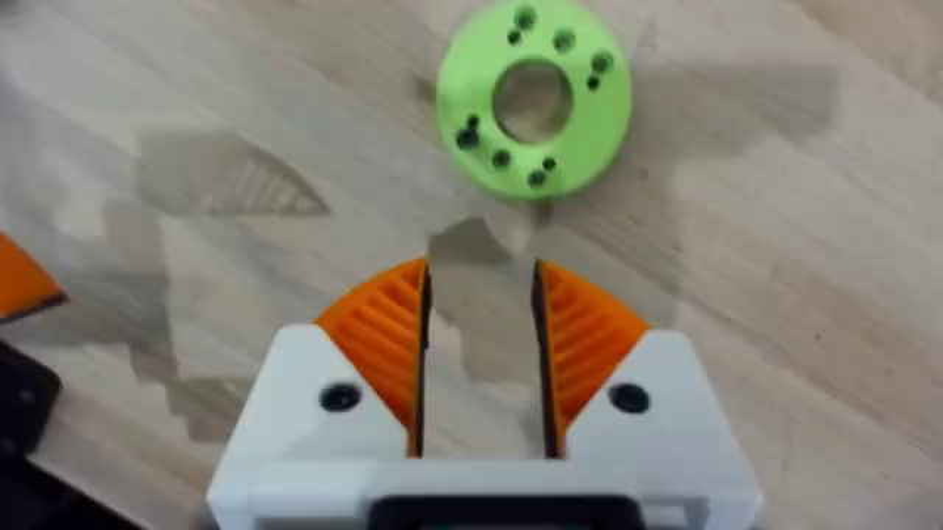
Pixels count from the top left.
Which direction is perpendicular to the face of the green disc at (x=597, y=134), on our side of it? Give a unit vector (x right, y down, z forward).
[-0.09, 0.27, -0.96]

